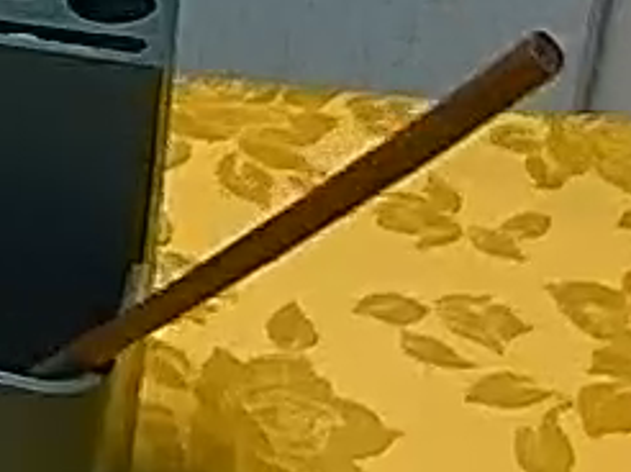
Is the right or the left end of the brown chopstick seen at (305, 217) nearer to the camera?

The right end

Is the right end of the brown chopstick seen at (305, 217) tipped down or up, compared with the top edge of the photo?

Up

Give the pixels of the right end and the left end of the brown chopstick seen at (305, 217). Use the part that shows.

(559, 44) and (41, 379)

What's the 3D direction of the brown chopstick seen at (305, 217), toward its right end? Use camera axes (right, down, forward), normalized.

(0.64, -0.38, -0.66)

